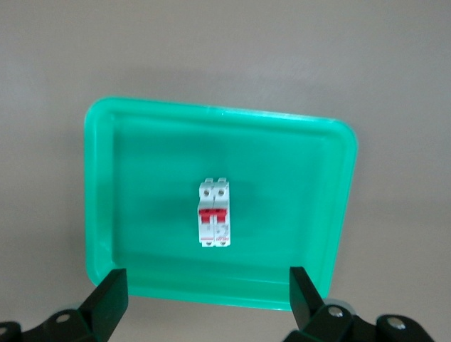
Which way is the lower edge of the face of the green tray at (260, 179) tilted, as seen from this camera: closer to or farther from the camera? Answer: Farther
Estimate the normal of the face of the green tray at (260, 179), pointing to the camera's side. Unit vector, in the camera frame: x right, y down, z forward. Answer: x=-0.03, y=0.21, z=-0.98
